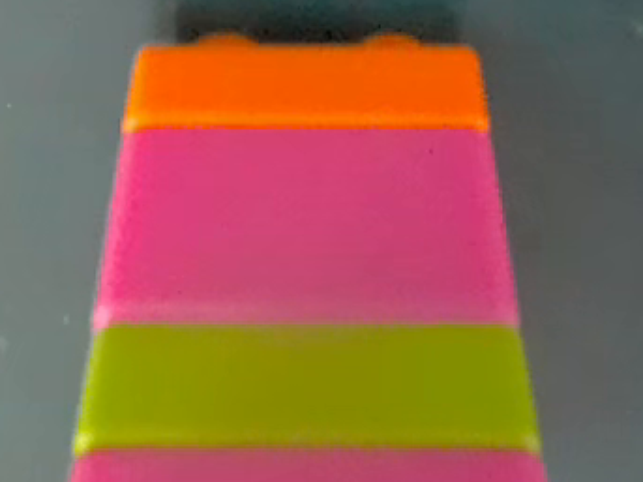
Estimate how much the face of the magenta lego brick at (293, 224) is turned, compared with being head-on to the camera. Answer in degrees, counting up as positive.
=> 44
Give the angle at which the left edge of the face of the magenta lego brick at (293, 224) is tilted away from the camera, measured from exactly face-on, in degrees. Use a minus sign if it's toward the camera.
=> -2
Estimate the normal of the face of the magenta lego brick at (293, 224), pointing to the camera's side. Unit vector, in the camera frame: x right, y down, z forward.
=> x=0.04, y=-0.68, z=-0.73
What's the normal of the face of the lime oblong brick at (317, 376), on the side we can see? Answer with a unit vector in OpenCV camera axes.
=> x=0.04, y=-0.69, z=-0.72
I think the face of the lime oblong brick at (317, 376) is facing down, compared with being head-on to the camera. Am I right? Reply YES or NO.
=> NO
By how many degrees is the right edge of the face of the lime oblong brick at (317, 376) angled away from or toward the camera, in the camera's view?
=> 3 degrees away from the camera
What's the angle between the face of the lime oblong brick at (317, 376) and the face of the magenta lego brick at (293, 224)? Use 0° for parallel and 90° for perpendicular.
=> 1 degree
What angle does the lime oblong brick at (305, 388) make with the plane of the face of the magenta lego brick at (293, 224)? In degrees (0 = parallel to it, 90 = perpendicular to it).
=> 1 degree
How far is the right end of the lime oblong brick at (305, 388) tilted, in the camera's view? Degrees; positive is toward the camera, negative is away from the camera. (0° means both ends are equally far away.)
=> -2
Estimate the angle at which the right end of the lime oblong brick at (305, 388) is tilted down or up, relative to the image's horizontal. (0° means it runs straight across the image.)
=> 0 degrees
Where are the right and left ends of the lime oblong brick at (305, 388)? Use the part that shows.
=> (535, 389) and (78, 387)
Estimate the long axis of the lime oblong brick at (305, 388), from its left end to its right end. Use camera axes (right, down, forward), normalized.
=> x=1.00, y=0.00, z=0.04
